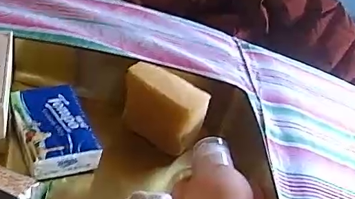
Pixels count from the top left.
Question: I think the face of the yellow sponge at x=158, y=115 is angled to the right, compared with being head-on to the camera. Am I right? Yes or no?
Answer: no

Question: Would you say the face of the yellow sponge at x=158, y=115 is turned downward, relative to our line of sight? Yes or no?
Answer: yes

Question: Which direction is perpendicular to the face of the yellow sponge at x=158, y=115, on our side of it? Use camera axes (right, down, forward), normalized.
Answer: [-0.42, 0.45, -0.79]

